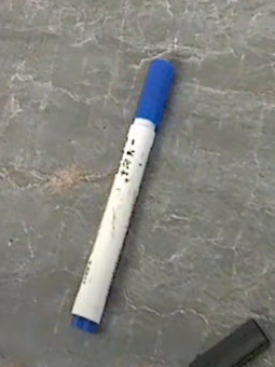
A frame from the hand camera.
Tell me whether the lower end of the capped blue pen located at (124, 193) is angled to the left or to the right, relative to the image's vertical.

left

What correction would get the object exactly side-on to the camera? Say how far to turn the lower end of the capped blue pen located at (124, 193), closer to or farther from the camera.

turn it 16° farther from the camera

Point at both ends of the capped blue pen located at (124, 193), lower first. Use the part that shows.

(82, 329) and (167, 59)

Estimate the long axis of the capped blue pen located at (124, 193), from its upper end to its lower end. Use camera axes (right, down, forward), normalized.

(-0.30, 0.91, -0.28)

